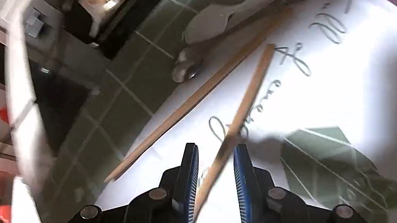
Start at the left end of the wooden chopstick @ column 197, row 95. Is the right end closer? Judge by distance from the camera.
yes
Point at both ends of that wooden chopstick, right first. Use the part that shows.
column 290, row 10 and column 106, row 182
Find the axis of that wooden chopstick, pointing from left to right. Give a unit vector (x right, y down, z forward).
(0.73, -0.67, -0.15)
